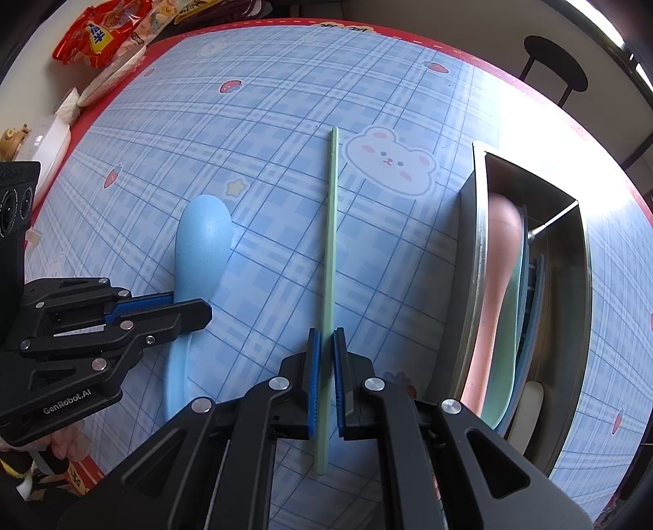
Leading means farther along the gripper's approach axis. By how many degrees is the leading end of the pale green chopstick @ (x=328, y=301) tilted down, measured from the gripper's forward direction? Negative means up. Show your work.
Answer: Ends: upper (x=335, y=126); lower (x=320, y=474)
Axis, lower to upper (right, down, forward): (0.04, -0.96, 0.26)
Fingers: (-0.01, -0.23, 0.97)
Result: -61
